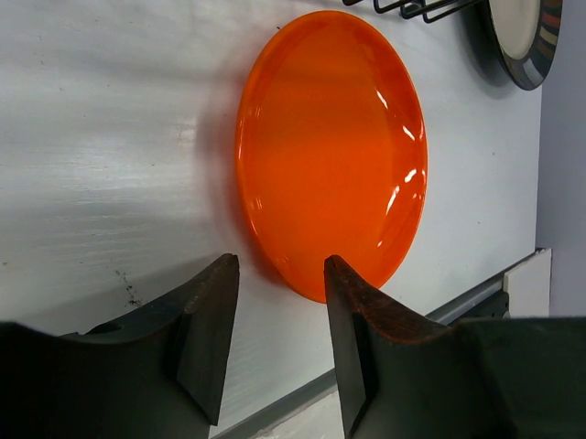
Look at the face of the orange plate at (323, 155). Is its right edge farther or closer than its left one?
farther
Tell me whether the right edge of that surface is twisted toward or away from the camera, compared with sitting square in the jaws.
away from the camera
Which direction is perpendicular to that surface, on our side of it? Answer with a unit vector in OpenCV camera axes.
(0.63, 0.09, -0.77)
